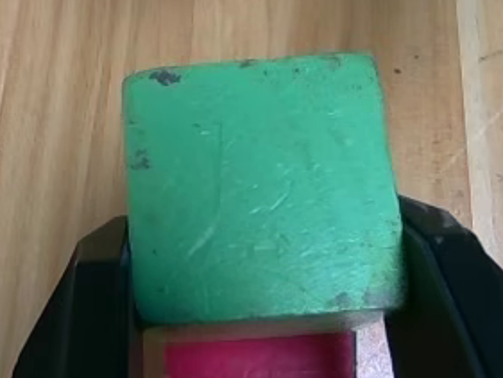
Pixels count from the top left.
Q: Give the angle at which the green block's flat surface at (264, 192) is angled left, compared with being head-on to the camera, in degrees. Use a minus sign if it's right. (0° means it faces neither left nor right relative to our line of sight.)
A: -4
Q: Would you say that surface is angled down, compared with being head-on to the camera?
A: no
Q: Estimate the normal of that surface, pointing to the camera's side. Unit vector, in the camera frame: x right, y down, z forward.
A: [0.04, -0.31, -0.95]
